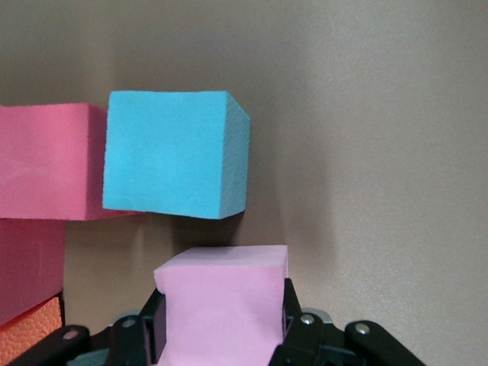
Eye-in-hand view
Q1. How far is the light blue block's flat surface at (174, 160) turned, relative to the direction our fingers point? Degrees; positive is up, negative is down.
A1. 9

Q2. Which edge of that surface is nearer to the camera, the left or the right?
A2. right

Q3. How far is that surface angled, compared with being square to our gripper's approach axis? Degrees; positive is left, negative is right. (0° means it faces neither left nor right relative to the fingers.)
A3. 11

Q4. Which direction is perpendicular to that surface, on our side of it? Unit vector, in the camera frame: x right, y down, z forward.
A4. (-0.19, -0.04, -0.98)

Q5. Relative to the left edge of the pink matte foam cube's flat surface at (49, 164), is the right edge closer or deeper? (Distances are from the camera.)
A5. closer

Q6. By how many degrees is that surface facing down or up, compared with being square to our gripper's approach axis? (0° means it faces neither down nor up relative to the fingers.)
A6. up by 8 deg

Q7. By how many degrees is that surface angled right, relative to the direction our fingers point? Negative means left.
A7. -10

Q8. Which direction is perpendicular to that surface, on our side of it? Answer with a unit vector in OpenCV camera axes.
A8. (-0.17, -0.02, -0.98)

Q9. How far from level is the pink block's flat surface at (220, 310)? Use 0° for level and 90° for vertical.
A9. 2 deg

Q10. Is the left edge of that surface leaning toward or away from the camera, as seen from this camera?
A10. away

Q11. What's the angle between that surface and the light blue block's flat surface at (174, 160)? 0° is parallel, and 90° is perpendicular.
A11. 1 deg

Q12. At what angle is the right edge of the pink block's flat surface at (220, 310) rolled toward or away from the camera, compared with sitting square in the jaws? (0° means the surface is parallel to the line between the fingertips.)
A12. toward by 11 deg

